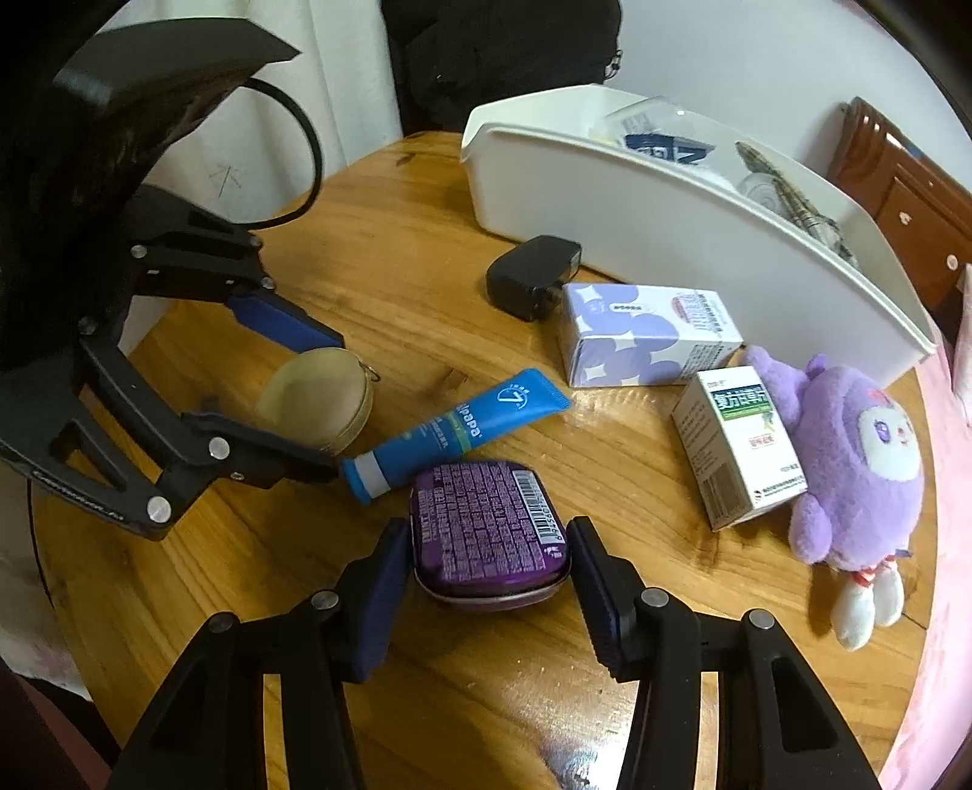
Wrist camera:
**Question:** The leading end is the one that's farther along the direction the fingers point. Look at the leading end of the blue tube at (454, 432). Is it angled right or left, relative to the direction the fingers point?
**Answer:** Right.

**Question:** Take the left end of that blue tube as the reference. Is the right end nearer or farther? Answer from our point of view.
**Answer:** Farther.

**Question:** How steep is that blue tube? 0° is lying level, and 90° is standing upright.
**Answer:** 1°.

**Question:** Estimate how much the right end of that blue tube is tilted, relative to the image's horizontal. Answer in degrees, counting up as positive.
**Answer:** 27

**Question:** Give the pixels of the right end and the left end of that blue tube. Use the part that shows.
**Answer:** (559, 379) and (349, 487)

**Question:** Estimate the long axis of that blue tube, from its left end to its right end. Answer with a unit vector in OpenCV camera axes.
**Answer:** (0.87, -0.43, 0.26)

